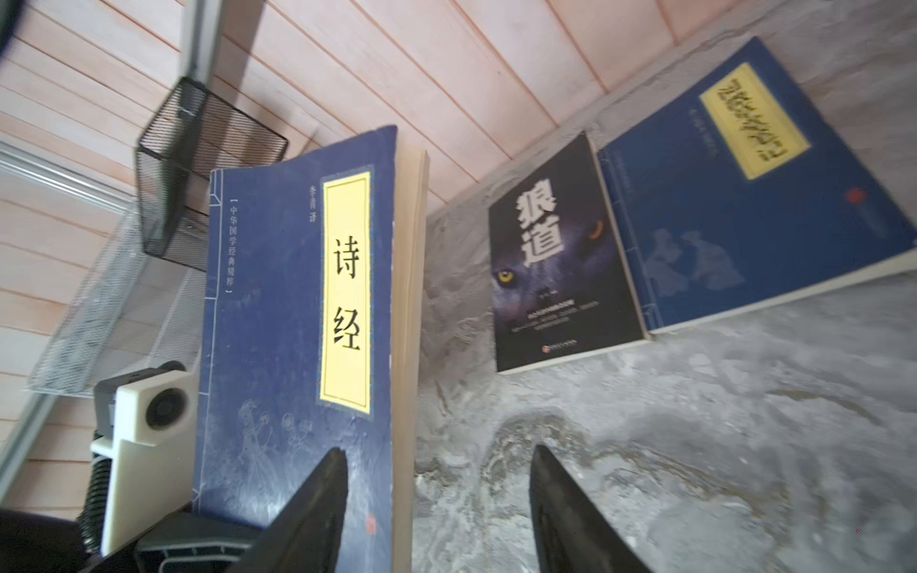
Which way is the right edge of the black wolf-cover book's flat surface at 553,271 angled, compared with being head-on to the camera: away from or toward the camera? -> Toward
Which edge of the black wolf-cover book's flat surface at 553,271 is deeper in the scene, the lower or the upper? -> Upper
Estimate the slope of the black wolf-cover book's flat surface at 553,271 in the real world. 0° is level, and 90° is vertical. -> 2°
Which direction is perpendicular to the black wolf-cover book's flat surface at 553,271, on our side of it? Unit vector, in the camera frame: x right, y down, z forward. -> (-0.76, -0.30, -0.58)
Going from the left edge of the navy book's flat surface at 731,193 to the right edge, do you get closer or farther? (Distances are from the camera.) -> Closer
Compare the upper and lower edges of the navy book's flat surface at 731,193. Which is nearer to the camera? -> Lower
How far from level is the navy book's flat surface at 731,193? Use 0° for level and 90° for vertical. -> 4°
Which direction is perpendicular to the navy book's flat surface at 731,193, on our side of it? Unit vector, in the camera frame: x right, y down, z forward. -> (-0.78, -0.32, -0.53)
